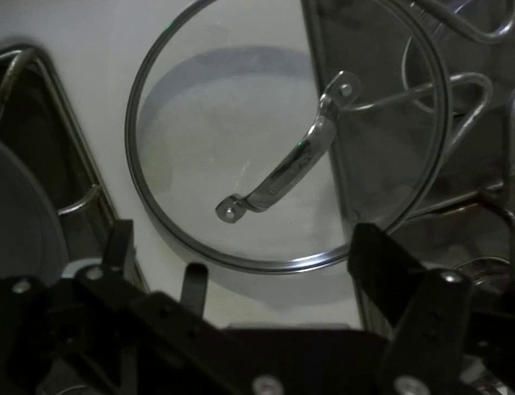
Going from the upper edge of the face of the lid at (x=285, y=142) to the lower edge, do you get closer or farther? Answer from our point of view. Farther
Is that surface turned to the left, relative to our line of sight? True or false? False
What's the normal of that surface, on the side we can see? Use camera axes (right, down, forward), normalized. x=0.29, y=0.36, z=-0.89
